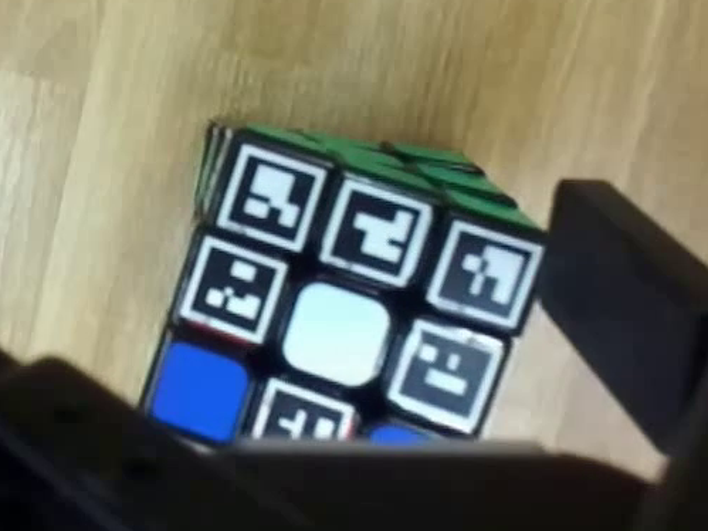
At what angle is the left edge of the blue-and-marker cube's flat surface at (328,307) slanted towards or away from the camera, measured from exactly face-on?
6° towards.
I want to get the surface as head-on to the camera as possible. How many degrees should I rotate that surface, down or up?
Turn it 16° up.
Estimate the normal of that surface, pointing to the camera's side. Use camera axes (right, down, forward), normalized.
(0.12, 0.24, -0.96)
